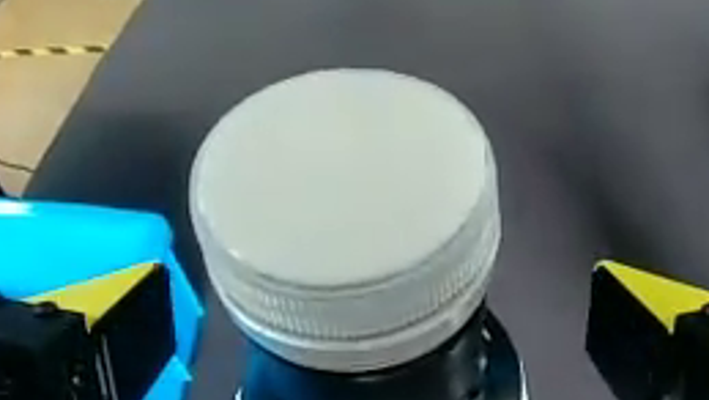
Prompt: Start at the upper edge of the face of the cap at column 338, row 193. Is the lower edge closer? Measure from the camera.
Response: Yes.

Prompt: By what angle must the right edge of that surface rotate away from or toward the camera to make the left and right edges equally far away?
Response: Turn it away from the camera by 9 degrees.

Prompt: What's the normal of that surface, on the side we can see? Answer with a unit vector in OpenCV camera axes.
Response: [-0.11, -0.57, -0.82]

